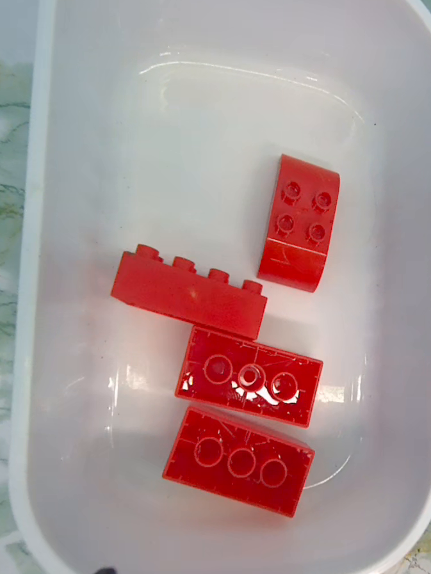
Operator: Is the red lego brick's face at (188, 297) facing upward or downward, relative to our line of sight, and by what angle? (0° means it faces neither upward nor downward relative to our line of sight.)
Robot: up by 6 degrees
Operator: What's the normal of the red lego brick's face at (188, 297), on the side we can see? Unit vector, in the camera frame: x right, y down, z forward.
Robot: [0.01, -0.12, -0.99]
